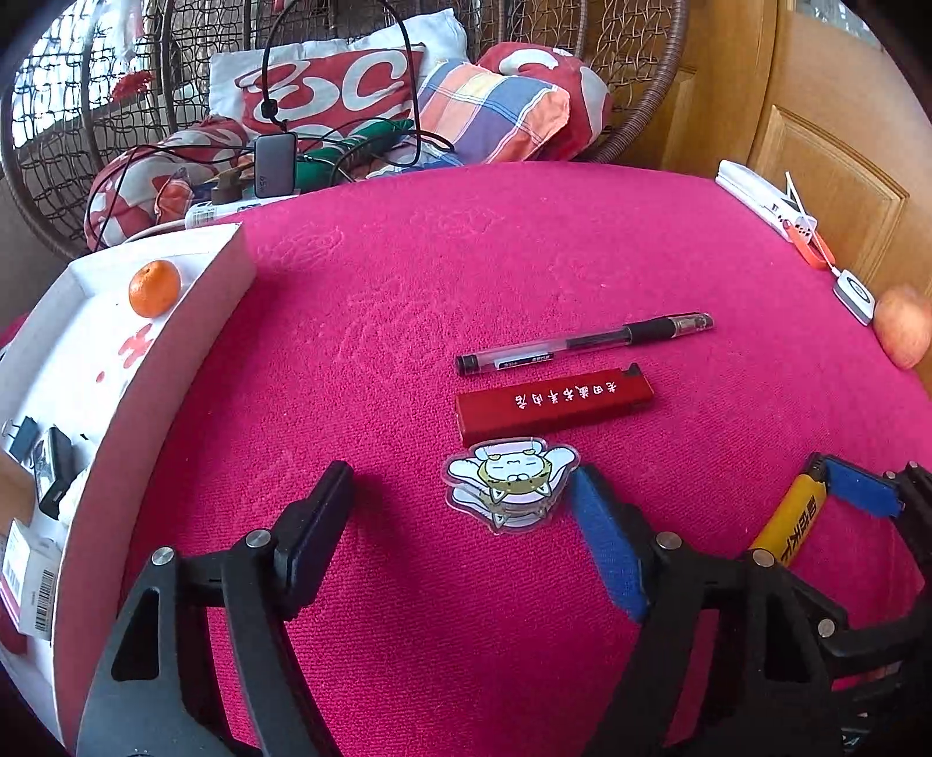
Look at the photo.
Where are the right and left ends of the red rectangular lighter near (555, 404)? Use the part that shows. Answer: (651, 384) and (458, 422)
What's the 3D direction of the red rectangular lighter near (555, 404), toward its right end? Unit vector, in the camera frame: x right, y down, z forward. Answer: [0.98, -0.16, 0.13]
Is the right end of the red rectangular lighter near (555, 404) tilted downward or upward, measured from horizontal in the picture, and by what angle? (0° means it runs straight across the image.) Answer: Up by 11°
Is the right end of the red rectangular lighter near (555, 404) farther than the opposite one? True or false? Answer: True
